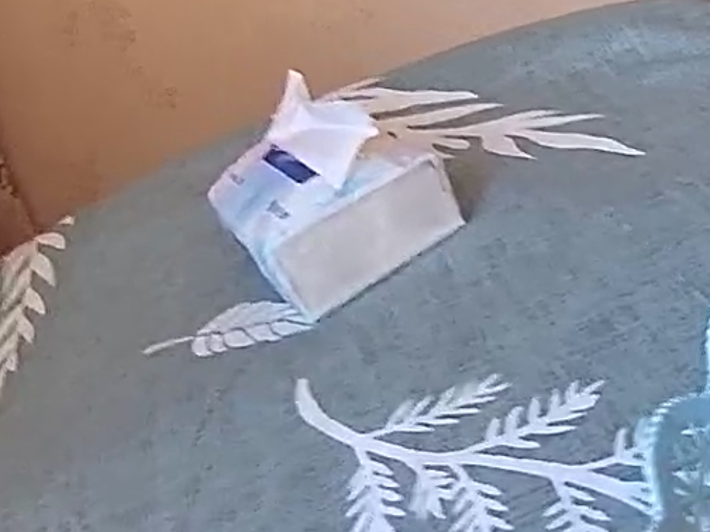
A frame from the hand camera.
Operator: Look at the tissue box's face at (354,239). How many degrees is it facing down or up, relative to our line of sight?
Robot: down by 11°
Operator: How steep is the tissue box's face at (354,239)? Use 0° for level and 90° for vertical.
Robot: 85°
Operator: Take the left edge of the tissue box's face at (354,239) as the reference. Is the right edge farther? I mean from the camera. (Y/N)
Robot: Y
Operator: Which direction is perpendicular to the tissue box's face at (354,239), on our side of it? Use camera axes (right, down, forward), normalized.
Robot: [0.33, 0.21, -0.92]
